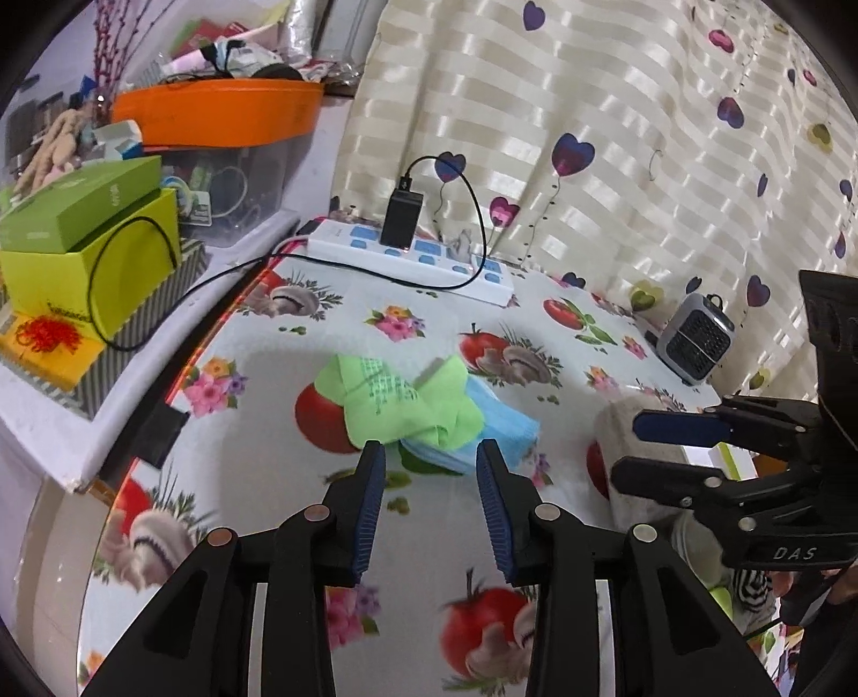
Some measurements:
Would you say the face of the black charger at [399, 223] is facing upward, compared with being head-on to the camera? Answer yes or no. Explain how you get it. Normal (right, down, forward): x=0.02, y=0.68, z=-0.73
Result: no
